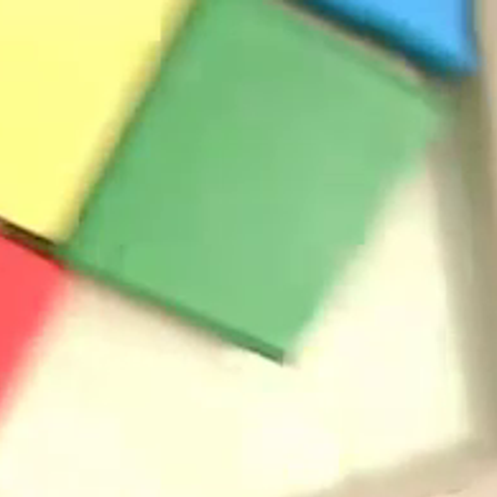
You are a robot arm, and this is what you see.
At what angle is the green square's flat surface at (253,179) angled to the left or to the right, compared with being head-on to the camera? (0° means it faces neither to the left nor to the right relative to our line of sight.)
19° right.

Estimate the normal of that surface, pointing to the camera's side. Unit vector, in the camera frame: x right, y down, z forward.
[0.32, 0.12, -0.94]

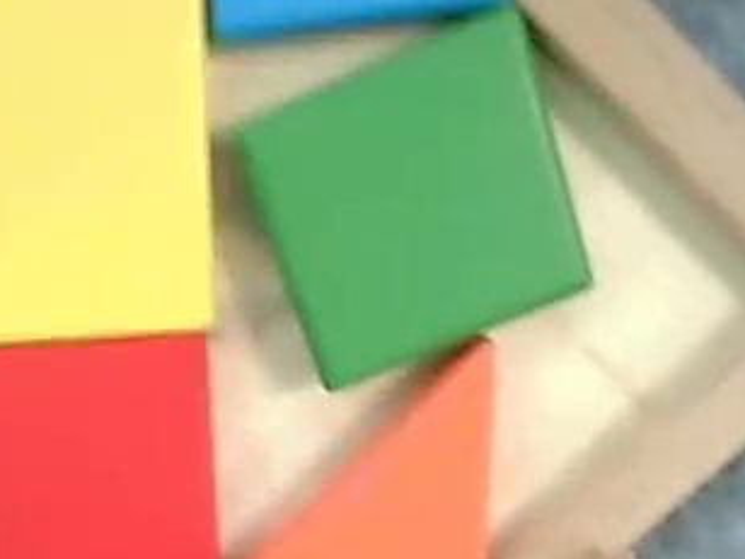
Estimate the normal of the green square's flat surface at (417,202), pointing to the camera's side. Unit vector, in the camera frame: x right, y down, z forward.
[0.08, 0.05, -1.00]

